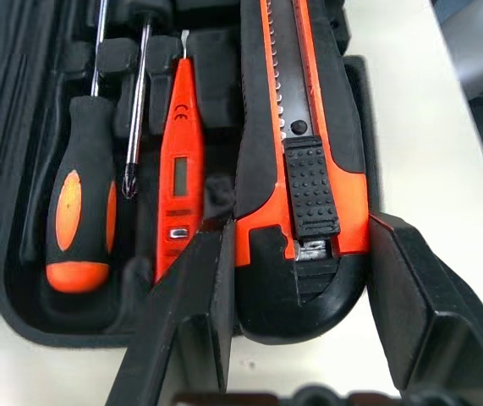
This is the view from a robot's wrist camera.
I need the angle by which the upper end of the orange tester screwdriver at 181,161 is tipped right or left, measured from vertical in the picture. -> 3° right.
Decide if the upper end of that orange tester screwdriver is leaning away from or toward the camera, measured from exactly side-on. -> Away.
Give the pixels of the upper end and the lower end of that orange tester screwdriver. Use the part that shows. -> 188,31 and 175,282
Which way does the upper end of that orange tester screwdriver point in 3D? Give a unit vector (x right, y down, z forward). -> (-0.02, -0.93, 0.37)
